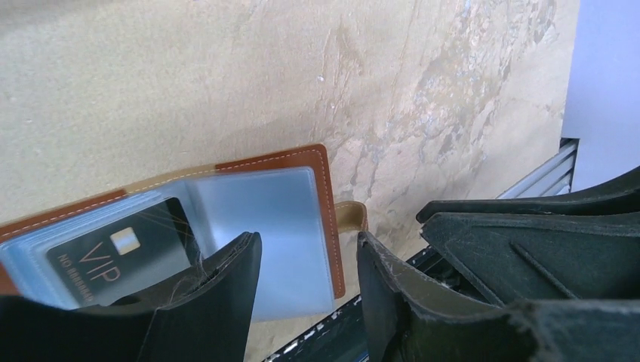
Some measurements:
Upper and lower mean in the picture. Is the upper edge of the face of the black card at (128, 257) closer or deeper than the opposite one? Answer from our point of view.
closer
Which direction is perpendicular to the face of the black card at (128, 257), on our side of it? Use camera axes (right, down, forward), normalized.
[0.62, 0.21, -0.76]
